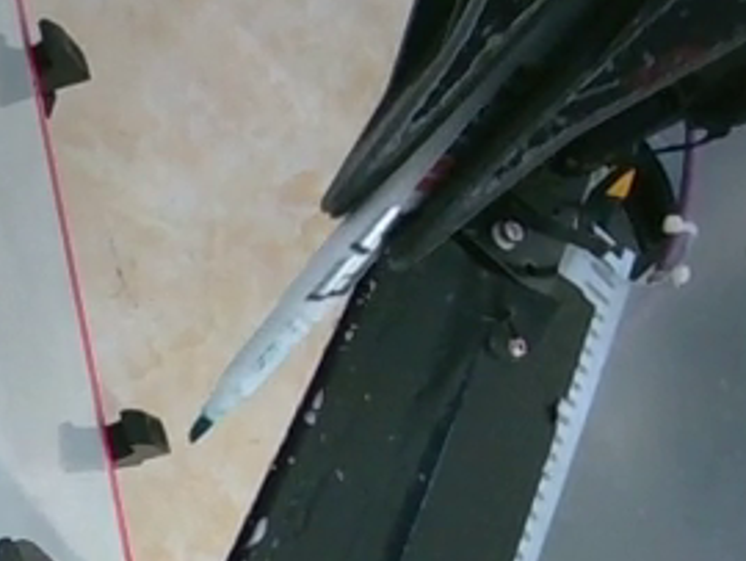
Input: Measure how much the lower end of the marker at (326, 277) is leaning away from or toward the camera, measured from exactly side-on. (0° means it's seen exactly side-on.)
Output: Away by 12°
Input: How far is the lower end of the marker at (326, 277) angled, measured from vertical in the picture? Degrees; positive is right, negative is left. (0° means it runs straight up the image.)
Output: -40
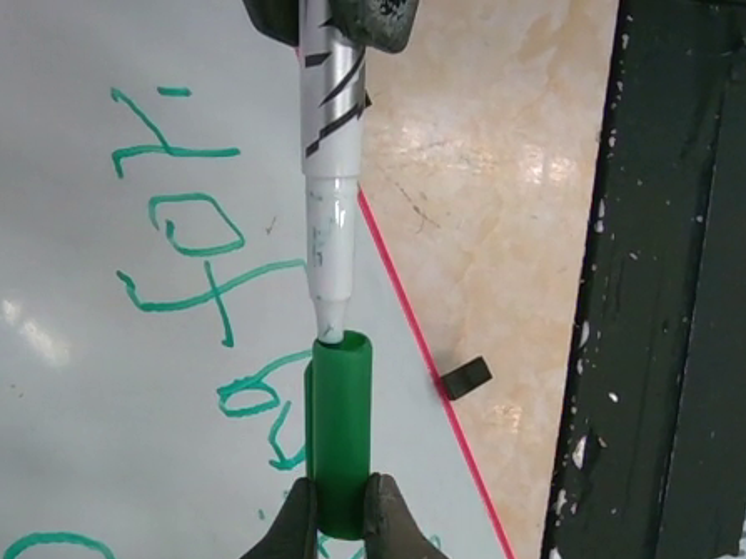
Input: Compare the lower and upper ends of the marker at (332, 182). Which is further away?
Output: Lower
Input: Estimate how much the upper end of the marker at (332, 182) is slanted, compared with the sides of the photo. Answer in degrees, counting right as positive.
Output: 0
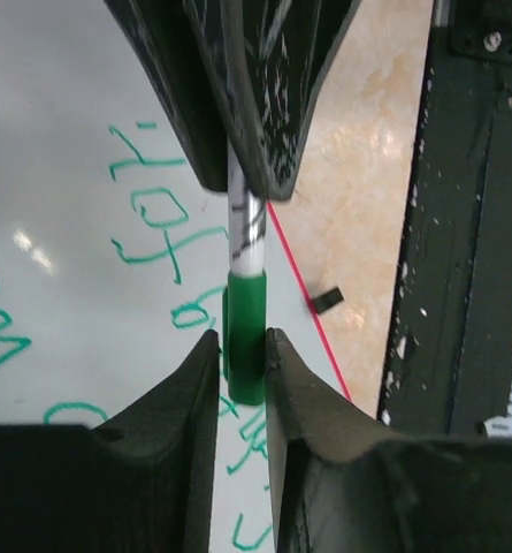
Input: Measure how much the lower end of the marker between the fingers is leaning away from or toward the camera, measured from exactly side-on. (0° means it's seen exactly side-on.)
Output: Away by 17°
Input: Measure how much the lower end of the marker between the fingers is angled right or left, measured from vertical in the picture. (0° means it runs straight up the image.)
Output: Right by 1°
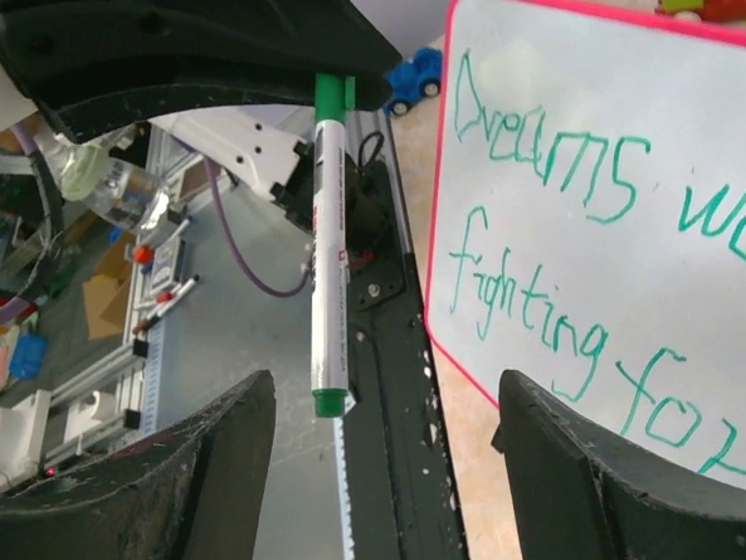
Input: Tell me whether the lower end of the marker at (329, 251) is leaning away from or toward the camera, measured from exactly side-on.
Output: Toward
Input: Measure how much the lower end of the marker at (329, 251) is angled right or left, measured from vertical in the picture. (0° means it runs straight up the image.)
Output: 0°
